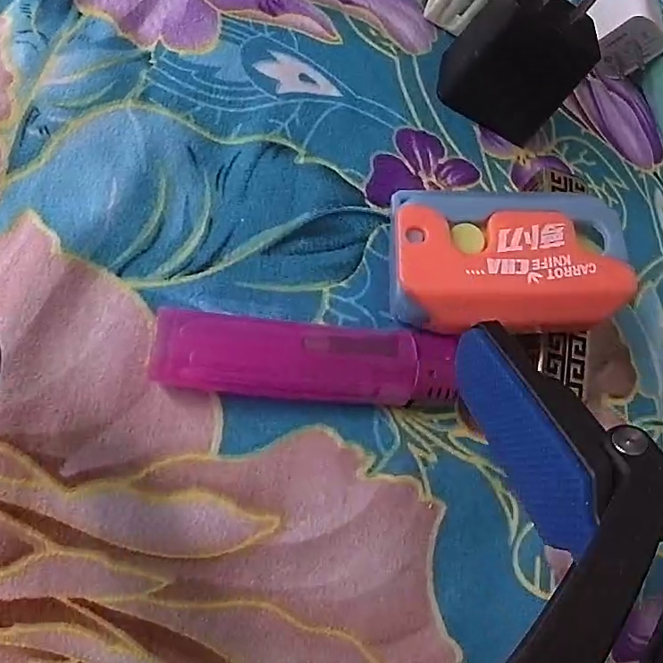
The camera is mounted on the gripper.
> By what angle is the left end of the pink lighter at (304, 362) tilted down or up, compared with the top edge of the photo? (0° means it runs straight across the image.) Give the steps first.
Ends: left (152, 345); right (456, 369)
Result: up by 4 degrees
